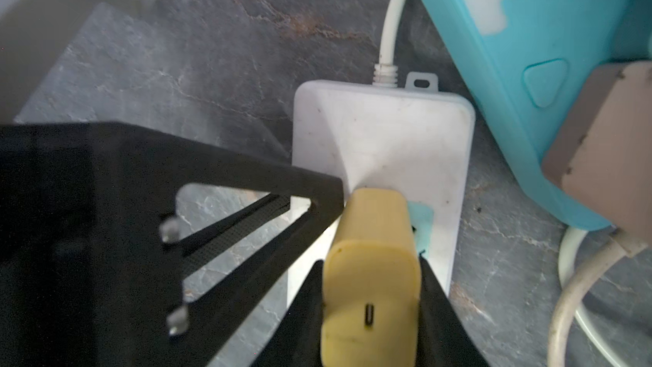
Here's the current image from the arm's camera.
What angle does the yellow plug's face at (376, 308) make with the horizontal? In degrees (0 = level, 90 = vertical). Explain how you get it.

Normal (right, down, forward): x=-0.20, y=0.23, z=-0.95
Up: x=-0.30, y=0.33, z=-0.90
Result: 9 deg

